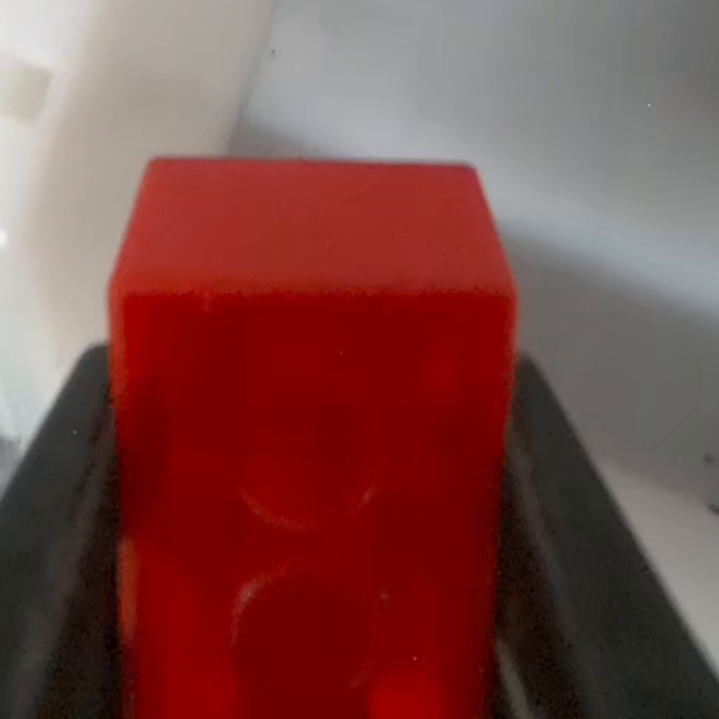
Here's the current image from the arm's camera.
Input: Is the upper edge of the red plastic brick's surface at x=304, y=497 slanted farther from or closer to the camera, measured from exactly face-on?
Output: Closer
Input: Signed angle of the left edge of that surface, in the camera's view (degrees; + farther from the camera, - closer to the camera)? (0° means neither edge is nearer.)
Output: 0
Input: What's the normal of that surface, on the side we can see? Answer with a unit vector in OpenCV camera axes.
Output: x=0.05, y=0.53, z=-0.85
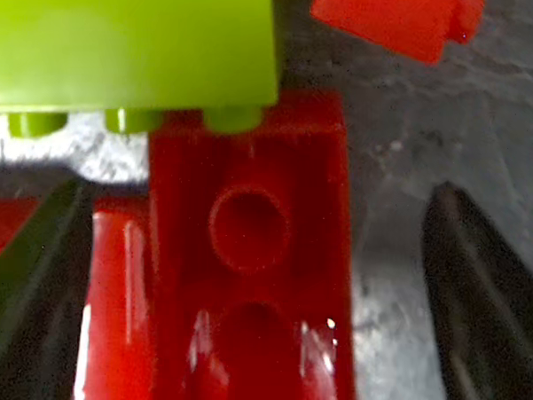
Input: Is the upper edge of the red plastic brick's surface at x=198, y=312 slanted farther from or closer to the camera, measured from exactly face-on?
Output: Closer
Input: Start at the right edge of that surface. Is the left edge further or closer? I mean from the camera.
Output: Further
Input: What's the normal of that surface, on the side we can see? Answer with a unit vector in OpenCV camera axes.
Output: x=-0.07, y=0.44, z=-0.90
